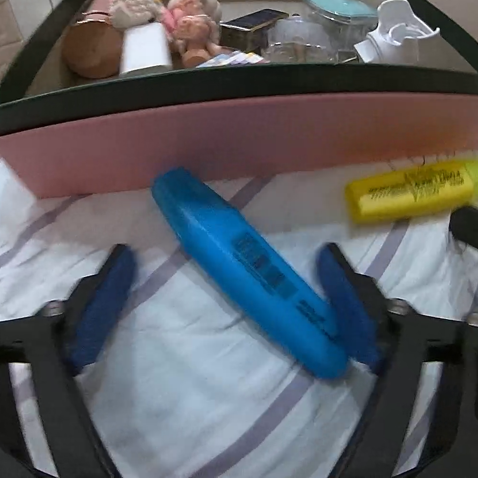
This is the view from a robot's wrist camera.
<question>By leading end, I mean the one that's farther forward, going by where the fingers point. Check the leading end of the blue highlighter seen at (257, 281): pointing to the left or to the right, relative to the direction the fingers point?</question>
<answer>Left</answer>
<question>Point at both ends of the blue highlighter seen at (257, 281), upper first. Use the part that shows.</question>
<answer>(163, 172) and (356, 381)</answer>
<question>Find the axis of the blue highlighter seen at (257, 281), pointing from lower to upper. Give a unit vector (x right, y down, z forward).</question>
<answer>(-0.66, -0.73, 0.21)</answer>
